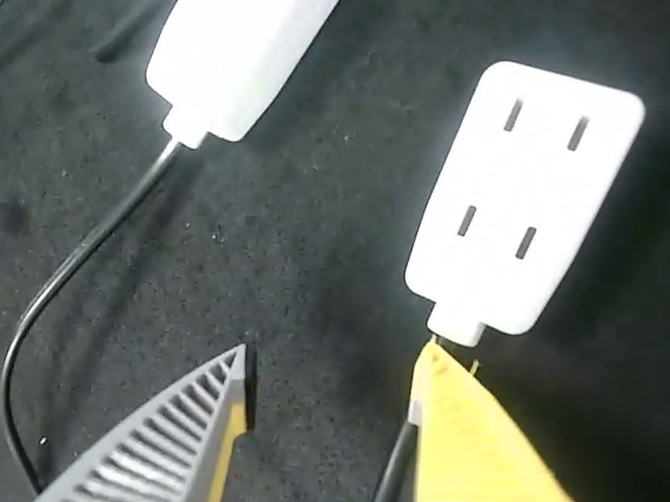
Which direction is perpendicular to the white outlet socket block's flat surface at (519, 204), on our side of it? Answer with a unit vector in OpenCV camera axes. [-0.31, 0.03, -0.95]
